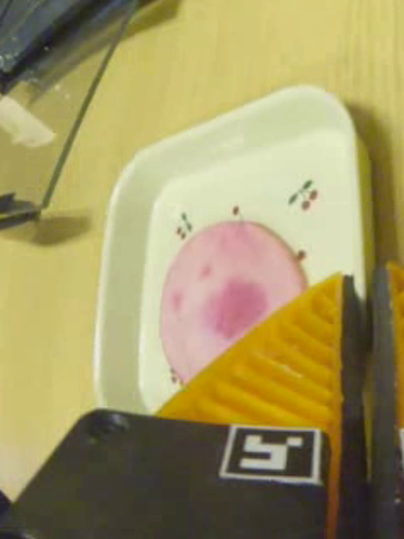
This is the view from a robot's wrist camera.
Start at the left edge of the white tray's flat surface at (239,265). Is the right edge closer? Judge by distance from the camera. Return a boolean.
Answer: true
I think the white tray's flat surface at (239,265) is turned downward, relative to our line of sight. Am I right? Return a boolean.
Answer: false
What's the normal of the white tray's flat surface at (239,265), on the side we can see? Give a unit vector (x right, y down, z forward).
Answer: x=-0.77, y=-0.18, z=-0.61
